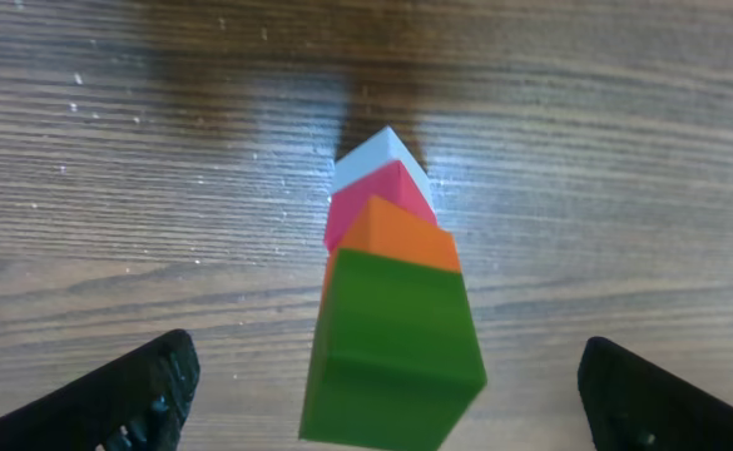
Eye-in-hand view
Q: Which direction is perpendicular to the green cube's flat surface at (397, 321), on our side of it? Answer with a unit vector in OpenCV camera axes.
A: [0.24, -0.77, -0.59]
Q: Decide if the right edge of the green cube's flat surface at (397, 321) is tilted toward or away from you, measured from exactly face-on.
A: Away from me
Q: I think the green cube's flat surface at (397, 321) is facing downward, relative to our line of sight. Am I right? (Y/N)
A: N
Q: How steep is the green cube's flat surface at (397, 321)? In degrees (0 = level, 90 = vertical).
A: 87 deg
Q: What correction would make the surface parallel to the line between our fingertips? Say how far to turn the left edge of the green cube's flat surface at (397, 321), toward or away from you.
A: Turn it 19 deg away from me
